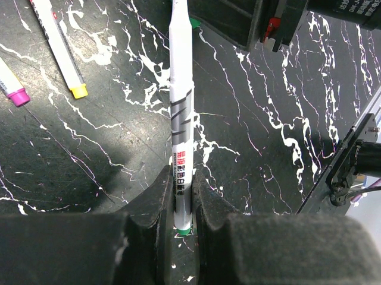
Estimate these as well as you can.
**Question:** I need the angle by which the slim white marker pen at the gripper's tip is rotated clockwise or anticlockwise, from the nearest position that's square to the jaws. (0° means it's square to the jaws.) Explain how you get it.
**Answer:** Ends: upper (x=180, y=0); lower (x=184, y=234)
Axis, lower to upper (right, down, forward): [0.00, -0.83, -0.56]
Fingers: [0.00, -0.76, 0.65]
Result: 0 deg

